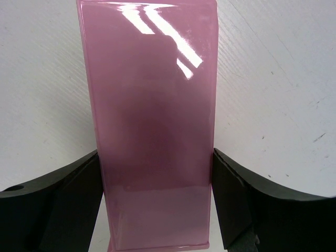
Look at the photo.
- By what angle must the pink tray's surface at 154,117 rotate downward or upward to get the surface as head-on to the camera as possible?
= Turn it 17° up
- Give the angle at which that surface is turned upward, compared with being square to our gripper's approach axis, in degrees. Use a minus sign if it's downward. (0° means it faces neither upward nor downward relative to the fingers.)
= 31
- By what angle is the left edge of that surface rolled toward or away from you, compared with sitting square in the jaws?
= 6° toward
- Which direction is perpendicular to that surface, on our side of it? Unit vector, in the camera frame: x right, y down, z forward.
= (0.09, 0.33, -0.94)
